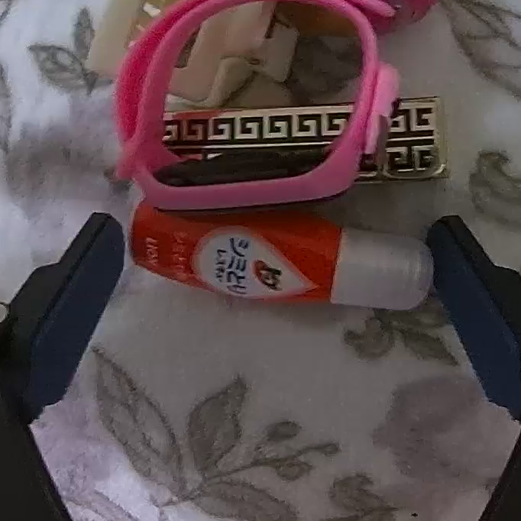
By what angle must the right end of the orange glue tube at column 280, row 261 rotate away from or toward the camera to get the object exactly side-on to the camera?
Turn it away from the camera by 5°.
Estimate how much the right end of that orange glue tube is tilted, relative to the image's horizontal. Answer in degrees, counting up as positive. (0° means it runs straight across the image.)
-6
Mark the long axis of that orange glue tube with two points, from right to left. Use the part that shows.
column 432, row 271 and column 128, row 239
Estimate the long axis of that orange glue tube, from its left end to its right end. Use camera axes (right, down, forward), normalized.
(0.99, 0.12, -0.12)
